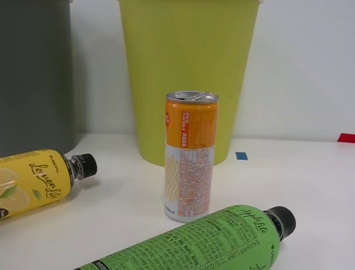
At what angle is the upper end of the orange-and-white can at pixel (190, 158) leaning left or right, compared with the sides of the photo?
right by 6 degrees

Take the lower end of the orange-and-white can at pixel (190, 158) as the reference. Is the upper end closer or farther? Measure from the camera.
closer

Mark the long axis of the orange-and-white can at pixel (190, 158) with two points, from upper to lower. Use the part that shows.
(197, 91) and (184, 222)

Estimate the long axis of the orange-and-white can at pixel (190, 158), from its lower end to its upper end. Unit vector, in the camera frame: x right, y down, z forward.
(0.07, -0.95, -0.30)

